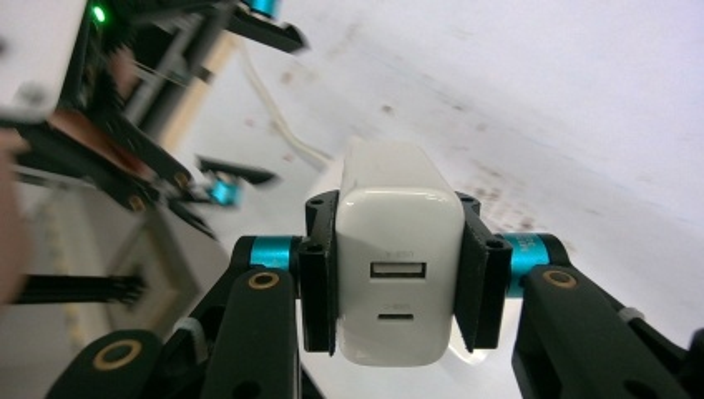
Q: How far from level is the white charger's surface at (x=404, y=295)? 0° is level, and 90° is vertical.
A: 44 degrees
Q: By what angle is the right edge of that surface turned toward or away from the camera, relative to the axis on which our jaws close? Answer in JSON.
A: {"direction": "none", "degrees": 0}
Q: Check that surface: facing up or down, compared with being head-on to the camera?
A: down
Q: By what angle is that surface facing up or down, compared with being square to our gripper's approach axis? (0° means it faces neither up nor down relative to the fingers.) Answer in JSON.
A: {"direction": "up", "degrees": 1}
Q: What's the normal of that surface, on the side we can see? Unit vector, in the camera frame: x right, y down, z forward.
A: x=0.01, y=0.30, z=-0.95
